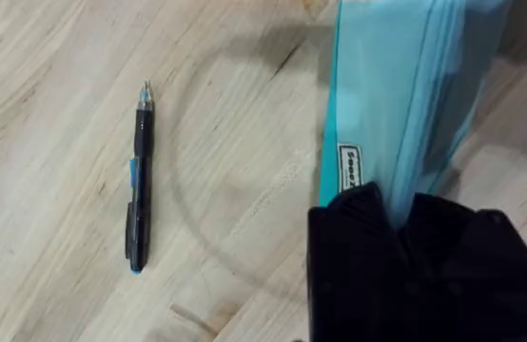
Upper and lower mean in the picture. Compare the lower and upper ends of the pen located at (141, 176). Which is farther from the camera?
lower
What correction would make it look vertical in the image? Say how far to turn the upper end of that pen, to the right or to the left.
turn it left by 4°
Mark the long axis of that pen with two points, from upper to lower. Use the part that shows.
(147, 81) and (135, 273)
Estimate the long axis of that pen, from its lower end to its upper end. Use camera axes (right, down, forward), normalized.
x=0.12, y=-0.98, z=-0.17
